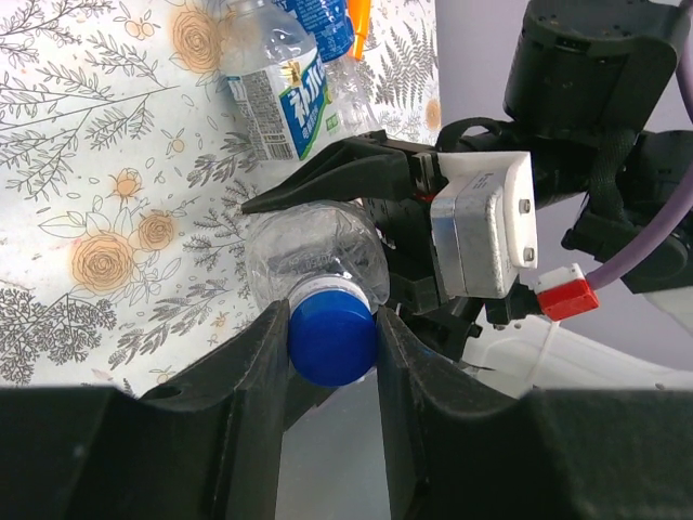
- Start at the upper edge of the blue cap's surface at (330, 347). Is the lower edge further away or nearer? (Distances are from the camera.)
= further away
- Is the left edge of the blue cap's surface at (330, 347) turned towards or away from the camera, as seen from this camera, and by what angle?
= 7° towards
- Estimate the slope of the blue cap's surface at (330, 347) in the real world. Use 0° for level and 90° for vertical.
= 44°
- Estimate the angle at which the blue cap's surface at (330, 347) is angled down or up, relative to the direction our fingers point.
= 39° up
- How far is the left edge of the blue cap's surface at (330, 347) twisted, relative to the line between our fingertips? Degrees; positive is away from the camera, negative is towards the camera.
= -7
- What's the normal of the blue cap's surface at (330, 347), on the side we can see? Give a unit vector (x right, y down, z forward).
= (0.14, 0.19, -0.97)
